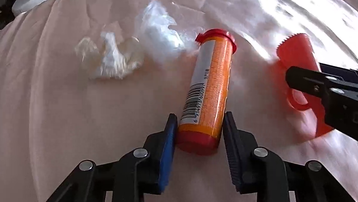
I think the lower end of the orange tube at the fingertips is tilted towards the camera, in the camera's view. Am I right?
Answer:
Yep.
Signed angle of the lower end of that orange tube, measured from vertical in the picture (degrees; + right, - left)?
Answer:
-12
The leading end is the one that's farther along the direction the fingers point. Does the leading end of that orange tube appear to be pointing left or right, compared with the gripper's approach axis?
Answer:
Right.
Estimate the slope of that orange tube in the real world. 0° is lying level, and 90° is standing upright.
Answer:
4 degrees.
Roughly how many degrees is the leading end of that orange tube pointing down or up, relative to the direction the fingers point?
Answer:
36 degrees up.
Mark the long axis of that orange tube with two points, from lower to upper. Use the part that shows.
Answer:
(195, 153) and (221, 29)
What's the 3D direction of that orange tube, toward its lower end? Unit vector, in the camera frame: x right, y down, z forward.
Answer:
x=-0.26, y=0.85, z=-0.46
